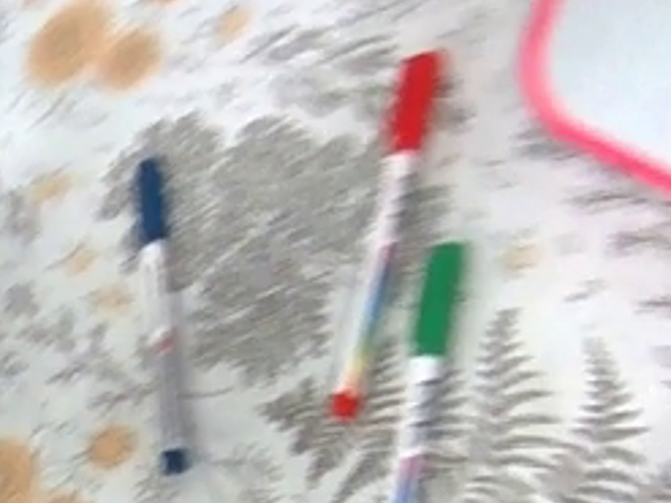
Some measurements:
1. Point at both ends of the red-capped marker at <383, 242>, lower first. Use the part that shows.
<344, 418> and <424, 51>
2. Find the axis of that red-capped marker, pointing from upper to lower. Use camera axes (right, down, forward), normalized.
x=-0.16, y=0.93, z=-0.33
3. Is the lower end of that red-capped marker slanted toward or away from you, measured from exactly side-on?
toward me
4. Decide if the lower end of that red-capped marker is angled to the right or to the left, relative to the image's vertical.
to the left
